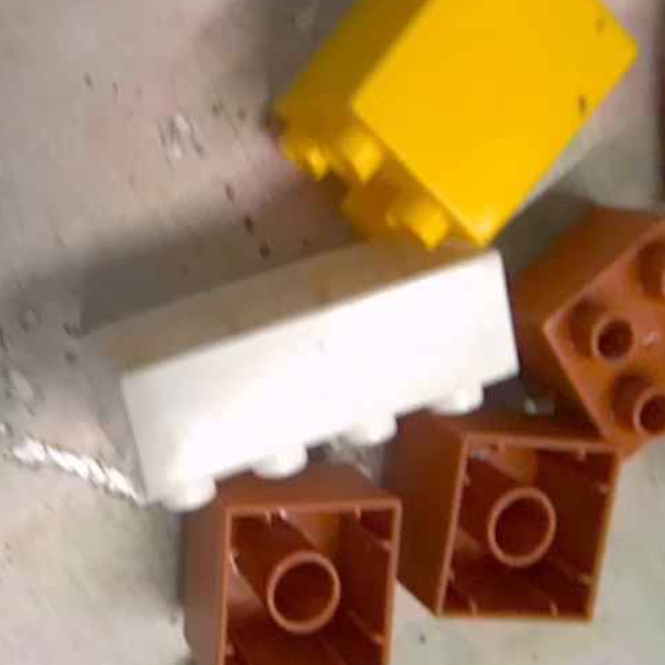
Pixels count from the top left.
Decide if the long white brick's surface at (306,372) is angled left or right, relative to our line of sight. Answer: Right
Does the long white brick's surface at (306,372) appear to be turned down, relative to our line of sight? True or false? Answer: True
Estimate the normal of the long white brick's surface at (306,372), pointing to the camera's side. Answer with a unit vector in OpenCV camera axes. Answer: (0.43, 0.23, -0.87)
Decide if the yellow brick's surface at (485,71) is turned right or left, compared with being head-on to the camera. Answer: Right
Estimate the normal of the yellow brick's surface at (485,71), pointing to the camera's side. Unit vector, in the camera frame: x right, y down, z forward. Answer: (0.43, 0.24, -0.87)
